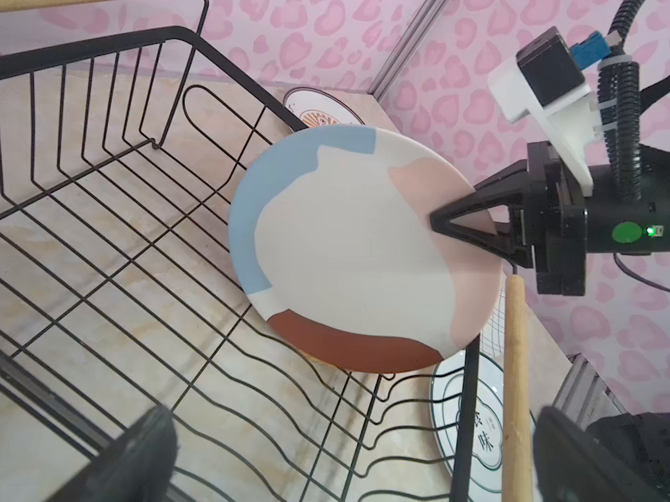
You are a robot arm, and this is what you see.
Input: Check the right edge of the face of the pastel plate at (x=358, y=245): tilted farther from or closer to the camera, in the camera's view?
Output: closer
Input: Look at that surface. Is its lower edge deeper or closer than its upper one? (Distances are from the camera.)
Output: deeper
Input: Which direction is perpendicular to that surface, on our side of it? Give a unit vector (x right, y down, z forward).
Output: [-0.25, 0.49, -0.84]
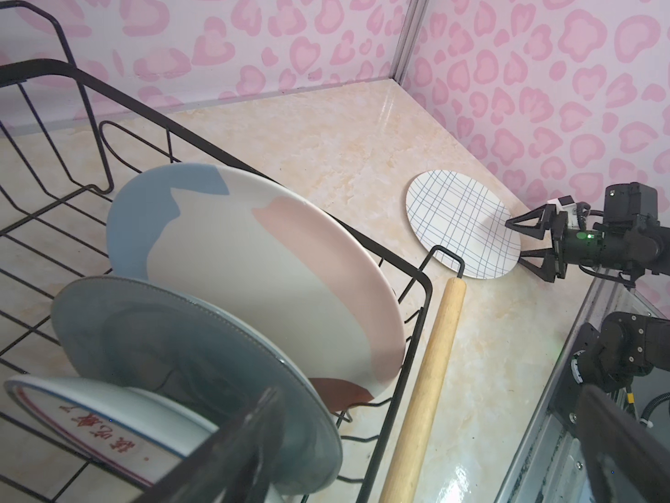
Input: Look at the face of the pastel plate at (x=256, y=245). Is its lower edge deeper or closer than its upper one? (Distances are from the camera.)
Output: deeper
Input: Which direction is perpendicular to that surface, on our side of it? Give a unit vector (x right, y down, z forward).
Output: [-0.39, 0.56, -0.74]
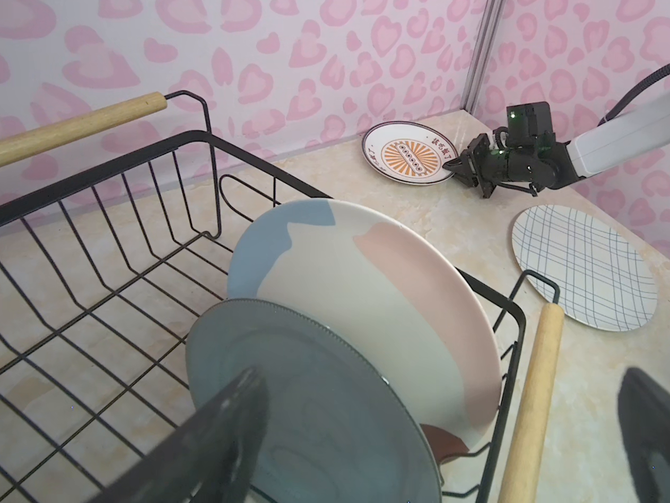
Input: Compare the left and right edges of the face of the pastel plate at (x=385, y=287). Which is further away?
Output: left
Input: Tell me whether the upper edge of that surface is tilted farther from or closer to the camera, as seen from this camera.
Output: closer
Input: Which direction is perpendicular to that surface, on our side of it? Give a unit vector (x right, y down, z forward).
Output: [-0.53, 0.45, -0.72]
